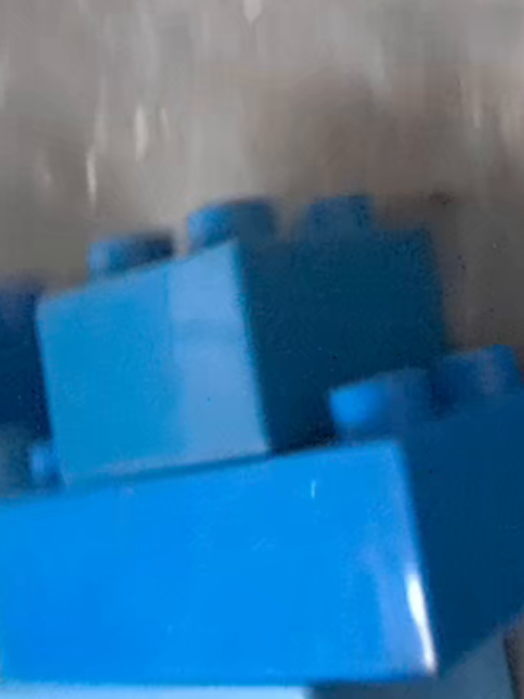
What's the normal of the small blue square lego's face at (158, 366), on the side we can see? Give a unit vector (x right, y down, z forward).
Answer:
(-0.69, 0.08, -0.72)
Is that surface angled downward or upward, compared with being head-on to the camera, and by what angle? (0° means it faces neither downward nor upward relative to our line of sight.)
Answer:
7° down
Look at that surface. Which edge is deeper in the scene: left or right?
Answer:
Left
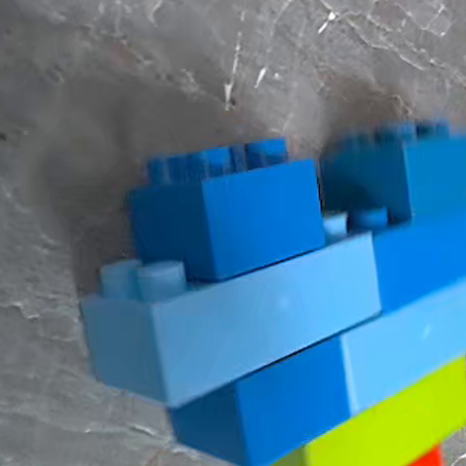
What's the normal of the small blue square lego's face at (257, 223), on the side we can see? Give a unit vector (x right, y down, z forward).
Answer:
(0.54, -0.05, -0.84)
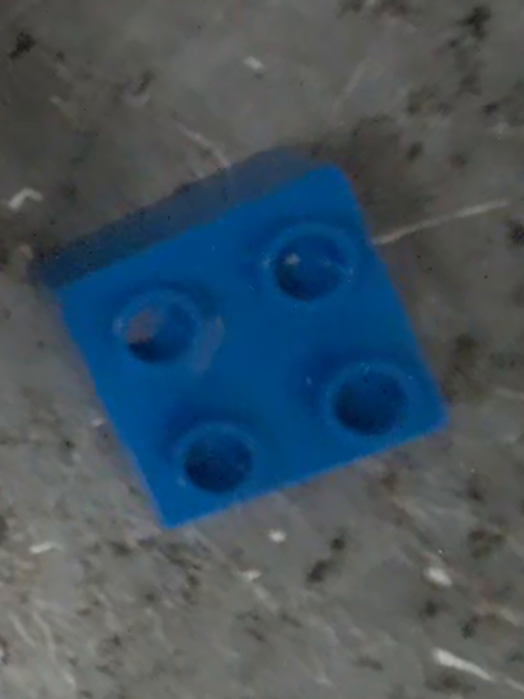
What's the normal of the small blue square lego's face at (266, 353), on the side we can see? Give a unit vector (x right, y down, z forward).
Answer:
(0.28, 0.21, -0.94)
